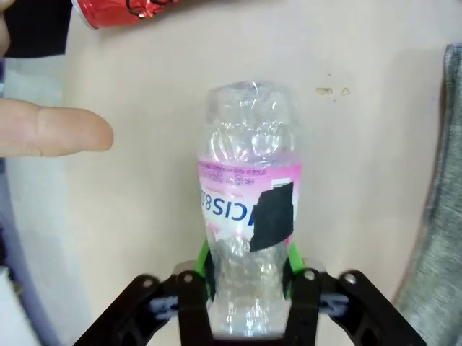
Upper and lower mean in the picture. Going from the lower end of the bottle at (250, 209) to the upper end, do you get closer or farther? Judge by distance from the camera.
Closer.

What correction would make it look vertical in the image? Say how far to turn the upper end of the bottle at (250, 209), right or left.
0°.

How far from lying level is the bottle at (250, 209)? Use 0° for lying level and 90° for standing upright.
2°.

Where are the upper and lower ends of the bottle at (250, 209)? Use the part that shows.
(250, 81) and (248, 338)

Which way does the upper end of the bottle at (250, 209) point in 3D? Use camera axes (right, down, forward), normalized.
(-0.01, -0.98, -0.20)

